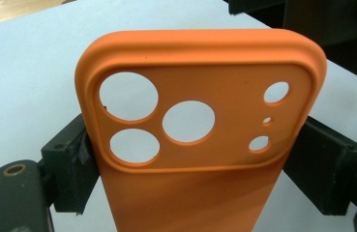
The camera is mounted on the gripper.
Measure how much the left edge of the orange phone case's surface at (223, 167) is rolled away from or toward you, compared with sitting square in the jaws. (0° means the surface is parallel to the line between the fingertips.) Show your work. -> Normal (right, down, forward): (0.11, 0.54, -0.83)
Line between the fingertips: (1.00, 0.01, 0.05)
Result: 4 degrees toward.
